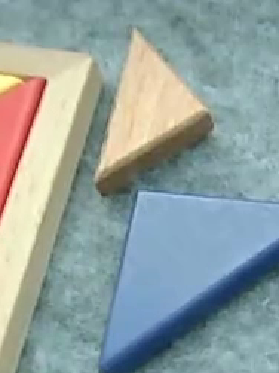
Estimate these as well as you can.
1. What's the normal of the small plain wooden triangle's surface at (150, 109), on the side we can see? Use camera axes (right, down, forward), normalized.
x=-0.28, y=-0.53, z=-0.80
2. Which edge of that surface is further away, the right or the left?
Left
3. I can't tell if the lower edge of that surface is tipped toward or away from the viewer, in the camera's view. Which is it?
Toward
